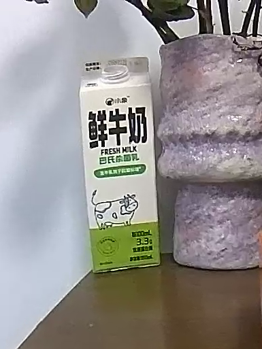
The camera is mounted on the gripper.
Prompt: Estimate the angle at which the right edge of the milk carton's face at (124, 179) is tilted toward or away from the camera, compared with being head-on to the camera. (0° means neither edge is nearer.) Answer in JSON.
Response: {"direction": "away", "degrees": 1}

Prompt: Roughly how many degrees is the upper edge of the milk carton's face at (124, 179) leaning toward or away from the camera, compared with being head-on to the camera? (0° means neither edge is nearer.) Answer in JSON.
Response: {"direction": "toward", "degrees": 3}

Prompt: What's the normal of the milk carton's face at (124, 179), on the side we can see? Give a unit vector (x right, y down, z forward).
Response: [0.02, 0.05, -1.00]

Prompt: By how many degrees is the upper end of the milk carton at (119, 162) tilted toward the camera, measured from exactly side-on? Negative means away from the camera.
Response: 1

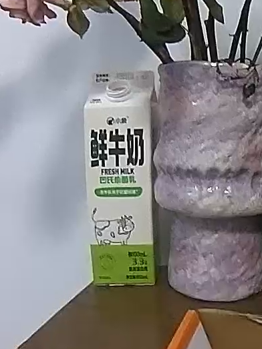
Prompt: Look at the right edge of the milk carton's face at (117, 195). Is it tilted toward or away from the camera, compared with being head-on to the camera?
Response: Toward.

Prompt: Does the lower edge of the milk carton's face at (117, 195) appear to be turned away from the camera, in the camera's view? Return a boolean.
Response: True

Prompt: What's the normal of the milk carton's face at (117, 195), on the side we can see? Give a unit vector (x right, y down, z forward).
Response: [-0.18, 0.16, -0.97]

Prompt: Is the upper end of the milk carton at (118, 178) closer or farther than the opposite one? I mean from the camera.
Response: Closer.

